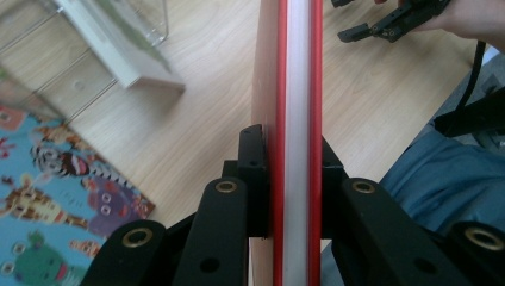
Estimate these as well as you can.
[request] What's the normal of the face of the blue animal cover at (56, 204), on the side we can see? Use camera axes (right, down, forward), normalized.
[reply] [0.73, -0.66, -0.18]
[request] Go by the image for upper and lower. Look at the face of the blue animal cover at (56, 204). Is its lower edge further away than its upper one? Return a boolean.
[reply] False
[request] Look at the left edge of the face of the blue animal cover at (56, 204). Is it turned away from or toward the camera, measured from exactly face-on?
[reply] Toward.
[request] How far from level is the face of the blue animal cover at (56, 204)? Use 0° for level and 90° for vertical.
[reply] 68 degrees.
